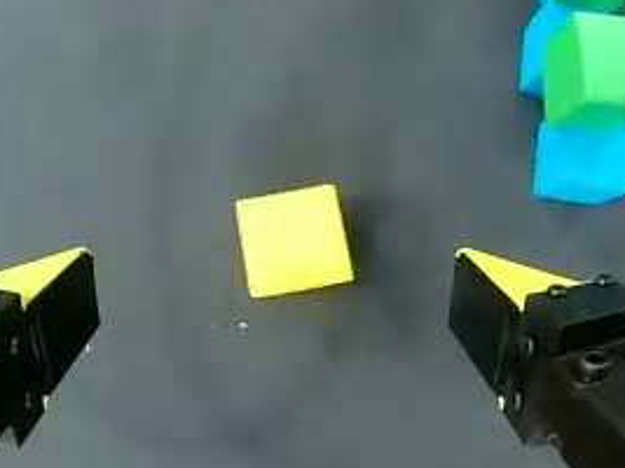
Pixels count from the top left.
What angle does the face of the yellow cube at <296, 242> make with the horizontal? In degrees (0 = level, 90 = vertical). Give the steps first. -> Normal (right, down, forward): [-0.01, -0.06, -1.00]
Up: [-0.01, -0.06, -1.00]
Result: 0 degrees
